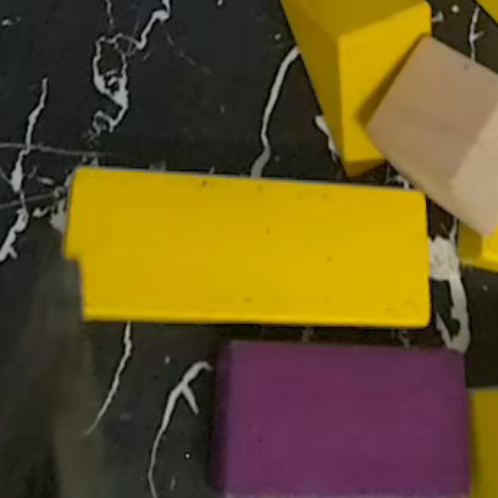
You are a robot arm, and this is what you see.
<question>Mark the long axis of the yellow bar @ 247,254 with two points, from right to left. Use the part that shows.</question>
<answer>429,265 and 62,243</answer>
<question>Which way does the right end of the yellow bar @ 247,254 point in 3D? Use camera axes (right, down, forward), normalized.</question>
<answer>x=0.97, y=0.07, z=0.23</answer>
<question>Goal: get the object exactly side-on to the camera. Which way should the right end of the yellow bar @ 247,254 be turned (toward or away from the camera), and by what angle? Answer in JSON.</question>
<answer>{"turn": "toward", "degrees": 13}</answer>
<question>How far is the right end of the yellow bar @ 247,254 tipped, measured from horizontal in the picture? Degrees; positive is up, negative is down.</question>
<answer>-3</answer>
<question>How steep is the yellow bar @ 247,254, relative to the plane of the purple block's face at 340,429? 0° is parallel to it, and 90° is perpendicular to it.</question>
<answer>0 degrees</answer>
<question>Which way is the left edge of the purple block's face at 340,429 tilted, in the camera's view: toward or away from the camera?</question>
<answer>toward</answer>
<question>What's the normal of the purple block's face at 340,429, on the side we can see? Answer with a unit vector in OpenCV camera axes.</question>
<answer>x=0.23, y=-0.09, z=-0.97</answer>
